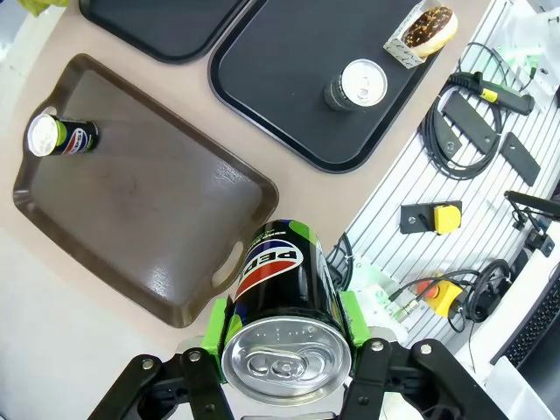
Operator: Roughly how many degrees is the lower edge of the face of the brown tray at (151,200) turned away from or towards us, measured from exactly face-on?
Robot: Away by 13°
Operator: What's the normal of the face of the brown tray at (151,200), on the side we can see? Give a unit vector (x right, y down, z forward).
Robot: [0.06, 0.24, -0.97]
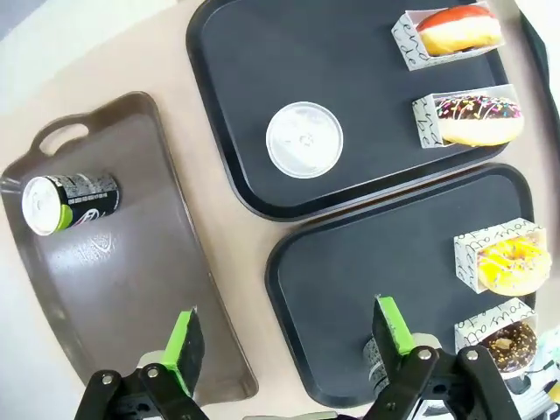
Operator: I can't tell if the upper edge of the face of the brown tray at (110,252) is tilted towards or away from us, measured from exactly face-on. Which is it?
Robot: Towards
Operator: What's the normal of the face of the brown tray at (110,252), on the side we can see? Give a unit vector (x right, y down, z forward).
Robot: [-0.05, 0.18, -0.98]
